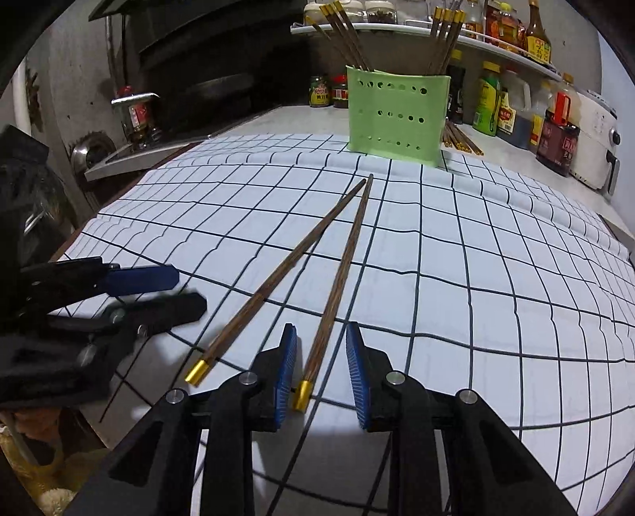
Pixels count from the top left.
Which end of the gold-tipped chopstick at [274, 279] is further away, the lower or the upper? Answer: upper
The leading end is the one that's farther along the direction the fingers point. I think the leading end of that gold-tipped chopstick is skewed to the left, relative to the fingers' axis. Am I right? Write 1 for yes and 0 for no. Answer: 0
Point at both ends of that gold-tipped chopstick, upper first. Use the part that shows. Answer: [365, 179] and [189, 383]
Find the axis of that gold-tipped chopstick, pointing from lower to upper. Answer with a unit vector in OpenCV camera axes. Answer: (0.49, -0.61, 0.62)
